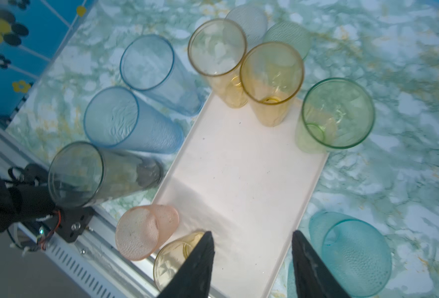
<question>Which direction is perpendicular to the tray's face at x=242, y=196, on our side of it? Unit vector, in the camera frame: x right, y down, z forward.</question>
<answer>x=-0.24, y=-0.18, z=-0.95</answer>
